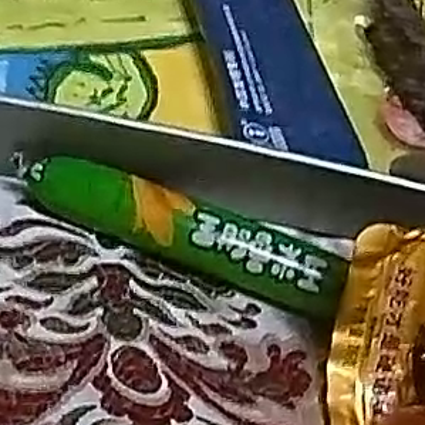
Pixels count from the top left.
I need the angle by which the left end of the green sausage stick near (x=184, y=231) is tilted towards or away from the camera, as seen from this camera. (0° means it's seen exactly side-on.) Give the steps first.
Ends: left (x=24, y=172); right (x=342, y=294)
Axis, right to left (right, down, forward): [-0.93, -0.36, -0.02]
Result: 0 degrees.
